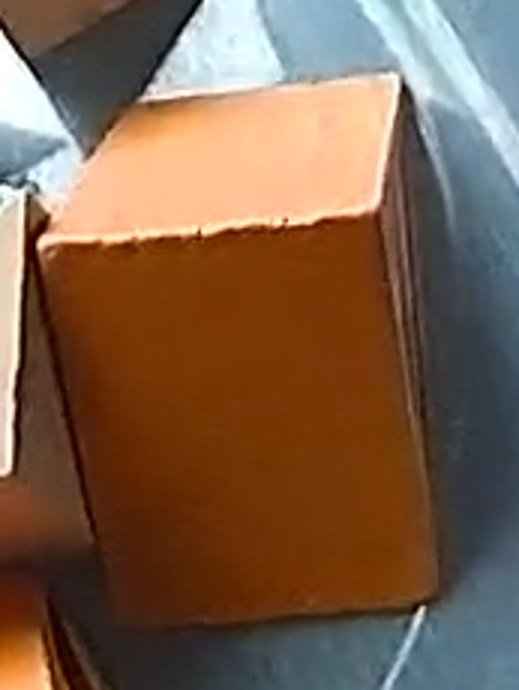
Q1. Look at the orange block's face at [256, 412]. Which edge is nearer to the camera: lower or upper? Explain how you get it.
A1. Normal (right, down, forward): x=-0.10, y=0.41, z=-0.90
Result: Upper

